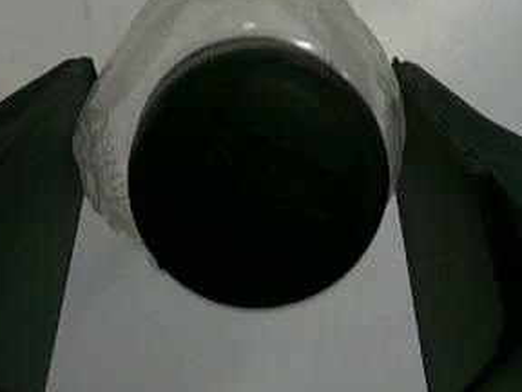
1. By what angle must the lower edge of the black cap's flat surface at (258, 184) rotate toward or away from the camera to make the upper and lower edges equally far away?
turn it toward the camera by 14°
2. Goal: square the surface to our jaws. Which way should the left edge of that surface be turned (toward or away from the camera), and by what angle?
turn it away from the camera by 1°
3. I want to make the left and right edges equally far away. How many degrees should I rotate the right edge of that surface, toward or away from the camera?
0°
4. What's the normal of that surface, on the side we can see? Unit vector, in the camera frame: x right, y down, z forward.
[0.01, 0.26, -0.97]
